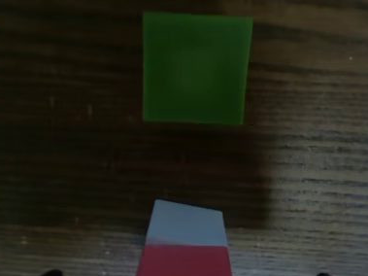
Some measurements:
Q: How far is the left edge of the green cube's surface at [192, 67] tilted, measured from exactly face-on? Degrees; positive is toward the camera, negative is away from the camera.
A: -1
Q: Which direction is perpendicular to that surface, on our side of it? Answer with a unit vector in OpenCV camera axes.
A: x=-0.04, y=0.17, z=-0.99
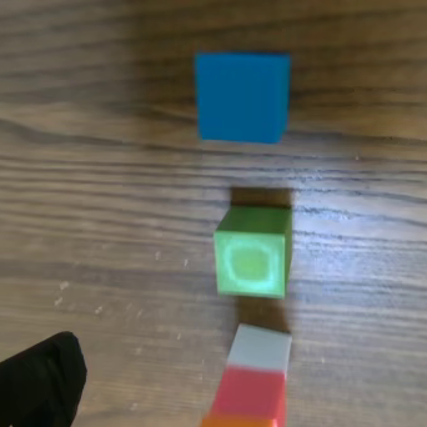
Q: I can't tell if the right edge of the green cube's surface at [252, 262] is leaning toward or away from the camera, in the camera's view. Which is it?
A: Toward
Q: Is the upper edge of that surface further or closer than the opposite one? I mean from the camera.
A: Closer
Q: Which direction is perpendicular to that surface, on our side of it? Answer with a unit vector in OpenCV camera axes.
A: x=-0.30, y=0.31, z=-0.90
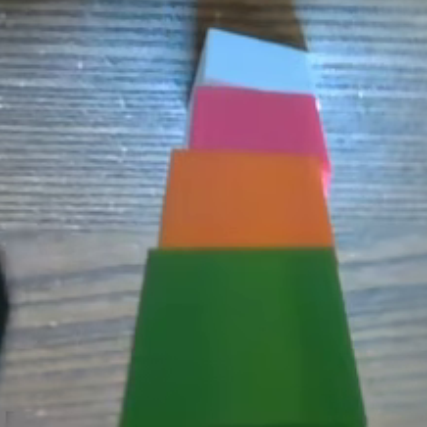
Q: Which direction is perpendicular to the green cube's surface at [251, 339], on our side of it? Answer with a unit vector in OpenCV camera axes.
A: x=-0.05, y=-0.72, z=-0.69
